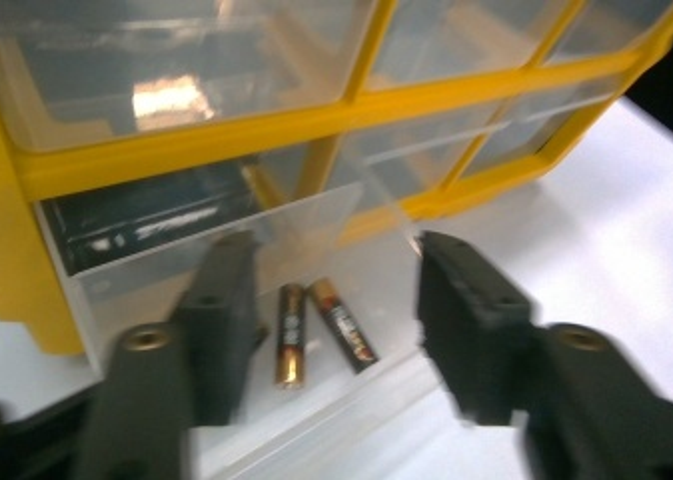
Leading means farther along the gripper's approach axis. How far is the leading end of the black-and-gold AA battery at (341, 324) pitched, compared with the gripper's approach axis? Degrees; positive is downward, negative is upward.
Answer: -28
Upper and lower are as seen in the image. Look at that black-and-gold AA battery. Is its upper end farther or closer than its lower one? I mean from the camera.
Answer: farther
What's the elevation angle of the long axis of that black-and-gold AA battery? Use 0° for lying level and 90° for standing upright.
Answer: 14°
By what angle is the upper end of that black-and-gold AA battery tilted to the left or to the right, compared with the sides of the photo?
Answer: to the left by 32°
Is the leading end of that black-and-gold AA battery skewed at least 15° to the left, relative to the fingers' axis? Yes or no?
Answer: yes
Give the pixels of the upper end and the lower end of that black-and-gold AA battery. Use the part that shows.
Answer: (316, 282) and (368, 367)
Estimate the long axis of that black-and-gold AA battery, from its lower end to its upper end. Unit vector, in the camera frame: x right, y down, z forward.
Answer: x=-0.47, y=-0.65, z=0.60
